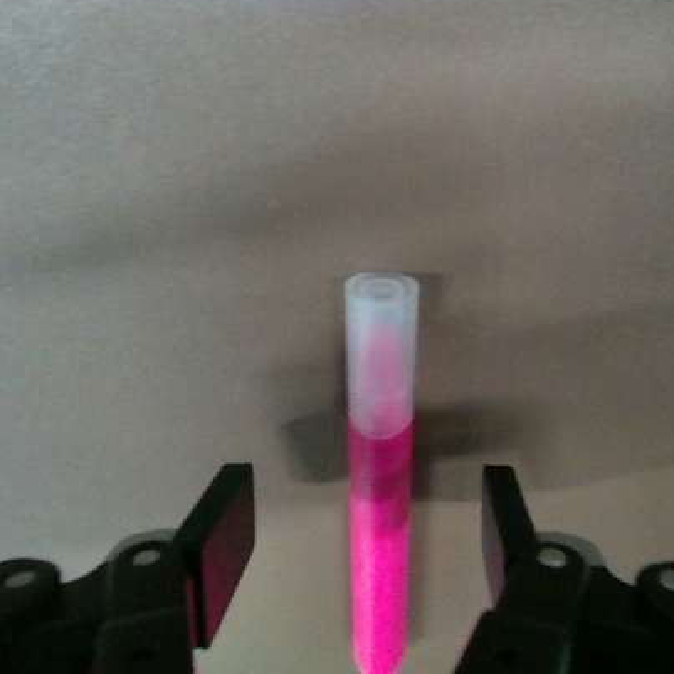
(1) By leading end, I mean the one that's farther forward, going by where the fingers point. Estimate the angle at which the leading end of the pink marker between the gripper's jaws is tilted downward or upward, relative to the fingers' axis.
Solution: 70 degrees downward
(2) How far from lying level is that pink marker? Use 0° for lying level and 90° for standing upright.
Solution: 2 degrees
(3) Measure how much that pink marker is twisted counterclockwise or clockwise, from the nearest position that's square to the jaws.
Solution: 3 degrees clockwise
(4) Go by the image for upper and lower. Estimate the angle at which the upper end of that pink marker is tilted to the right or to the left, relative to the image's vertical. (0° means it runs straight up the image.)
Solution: 1 degree to the right
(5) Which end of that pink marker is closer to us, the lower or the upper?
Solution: The upper end
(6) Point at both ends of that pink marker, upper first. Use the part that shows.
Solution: [383, 275] and [376, 673]
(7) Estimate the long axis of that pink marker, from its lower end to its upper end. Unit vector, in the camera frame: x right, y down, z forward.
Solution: (-0.02, -0.86, -0.51)
